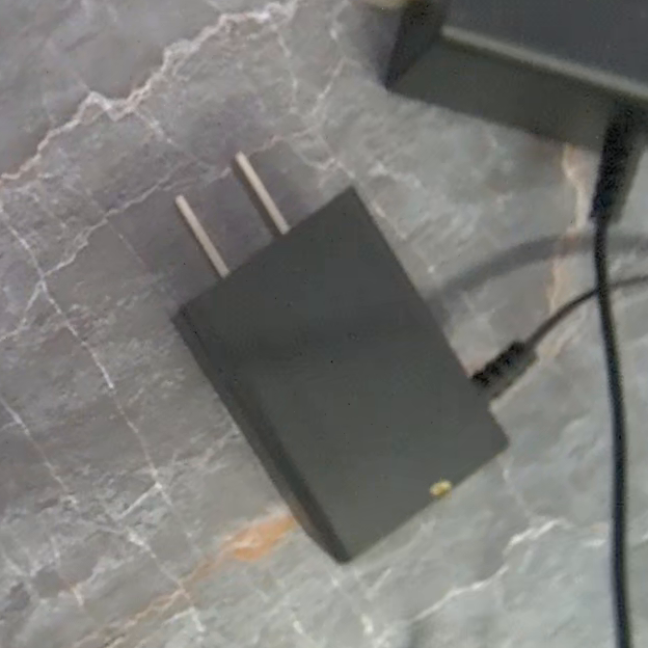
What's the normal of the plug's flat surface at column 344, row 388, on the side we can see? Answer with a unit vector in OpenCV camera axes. [0.27, -0.04, -0.96]
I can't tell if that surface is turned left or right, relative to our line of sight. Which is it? right
